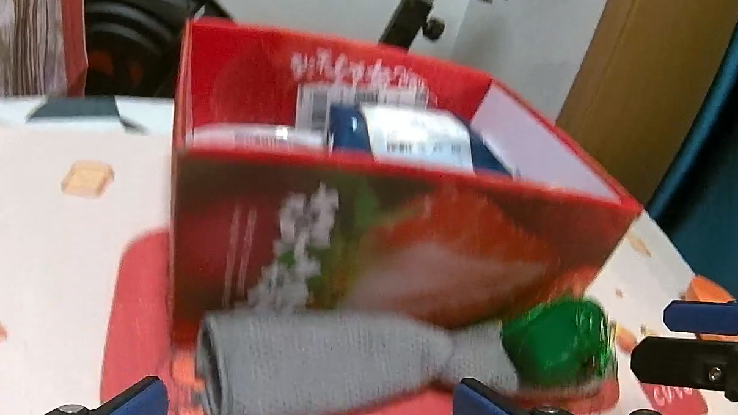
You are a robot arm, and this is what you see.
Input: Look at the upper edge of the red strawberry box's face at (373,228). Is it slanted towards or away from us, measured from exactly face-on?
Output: Towards
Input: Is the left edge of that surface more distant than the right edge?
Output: No
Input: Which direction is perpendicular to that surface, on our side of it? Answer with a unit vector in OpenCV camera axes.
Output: [0.29, 0.59, -0.76]
